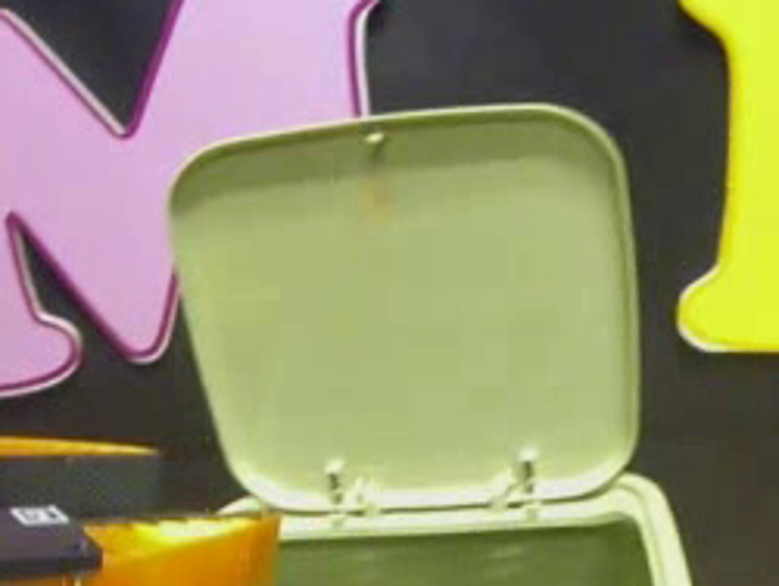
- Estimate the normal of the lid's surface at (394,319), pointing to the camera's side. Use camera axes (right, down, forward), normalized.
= (-0.17, 0.26, -0.95)
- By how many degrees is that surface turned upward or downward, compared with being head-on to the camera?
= Down by 17°.
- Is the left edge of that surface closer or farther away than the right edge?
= Farther away.
